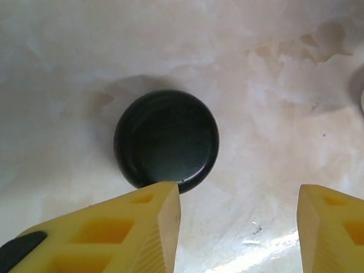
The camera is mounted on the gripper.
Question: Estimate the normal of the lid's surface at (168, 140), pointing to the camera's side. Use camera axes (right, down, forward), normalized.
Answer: (0.29, 0.02, -0.96)

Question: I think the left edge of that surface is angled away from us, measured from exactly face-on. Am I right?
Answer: No.

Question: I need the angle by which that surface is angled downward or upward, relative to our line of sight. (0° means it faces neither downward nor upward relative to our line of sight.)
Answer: 2° down.

